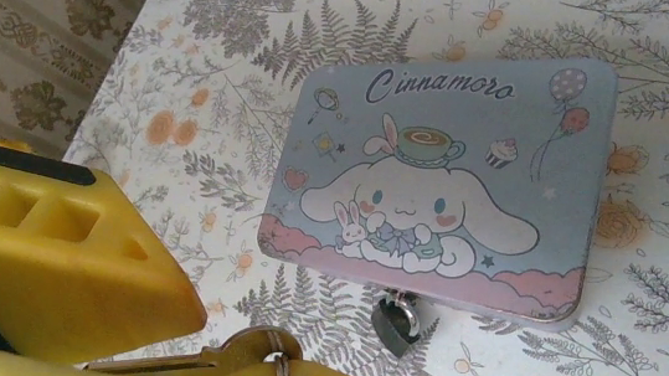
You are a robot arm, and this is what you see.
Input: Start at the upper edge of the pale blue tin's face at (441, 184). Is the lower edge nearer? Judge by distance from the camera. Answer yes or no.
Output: yes
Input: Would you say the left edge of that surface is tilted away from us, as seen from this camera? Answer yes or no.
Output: yes
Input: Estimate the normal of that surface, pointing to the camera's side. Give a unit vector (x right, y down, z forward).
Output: x=-0.43, y=-0.32, z=-0.84
